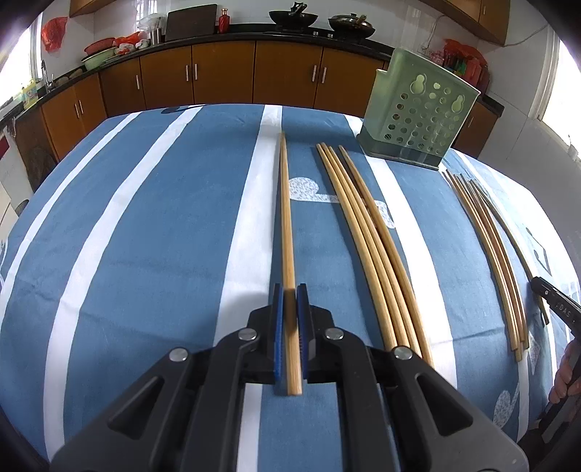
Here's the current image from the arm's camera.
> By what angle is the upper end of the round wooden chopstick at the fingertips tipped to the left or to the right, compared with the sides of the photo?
3° to the left
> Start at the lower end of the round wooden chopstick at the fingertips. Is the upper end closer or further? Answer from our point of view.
Further
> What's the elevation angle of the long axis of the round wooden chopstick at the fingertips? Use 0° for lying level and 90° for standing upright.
2°
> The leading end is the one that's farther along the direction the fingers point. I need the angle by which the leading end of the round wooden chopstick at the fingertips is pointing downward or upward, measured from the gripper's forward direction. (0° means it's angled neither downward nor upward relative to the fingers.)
35° upward
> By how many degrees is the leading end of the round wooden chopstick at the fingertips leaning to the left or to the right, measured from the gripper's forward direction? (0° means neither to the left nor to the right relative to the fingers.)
3° to the left
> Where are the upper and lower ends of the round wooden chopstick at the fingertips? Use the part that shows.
(282,133) and (295,395)
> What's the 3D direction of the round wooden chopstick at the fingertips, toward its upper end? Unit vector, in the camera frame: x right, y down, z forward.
[-0.05, -0.77, 0.64]
